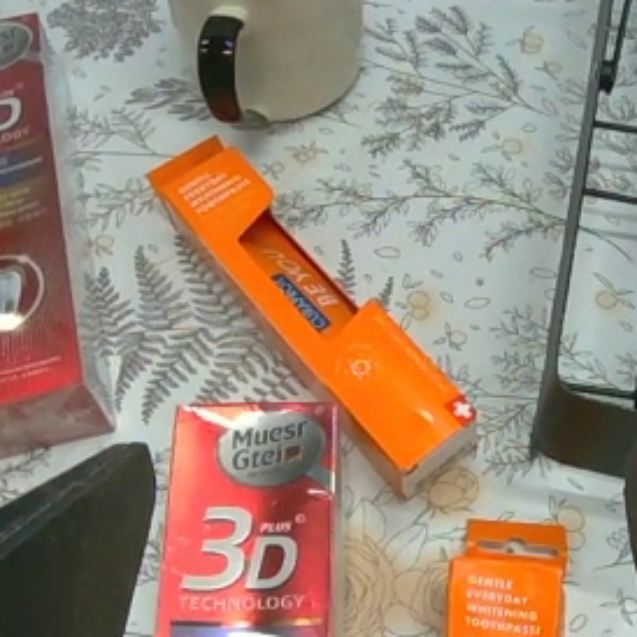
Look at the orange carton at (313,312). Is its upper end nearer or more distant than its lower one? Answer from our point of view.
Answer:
More distant.
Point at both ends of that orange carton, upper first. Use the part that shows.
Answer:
(173,154) and (447,465)
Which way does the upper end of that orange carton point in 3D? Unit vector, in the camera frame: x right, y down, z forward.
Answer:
(-0.58, -0.66, 0.49)
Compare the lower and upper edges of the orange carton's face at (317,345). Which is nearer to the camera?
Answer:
Lower.
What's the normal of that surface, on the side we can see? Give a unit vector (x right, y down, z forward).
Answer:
(-0.14, -0.48, -0.86)
